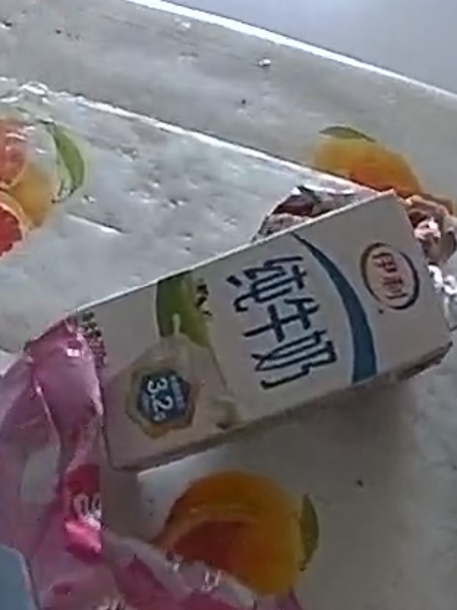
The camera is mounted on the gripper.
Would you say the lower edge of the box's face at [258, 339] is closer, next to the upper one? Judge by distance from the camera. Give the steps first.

Normal (right, down, forward): x=-0.10, y=-0.20, z=-0.97
Result: yes

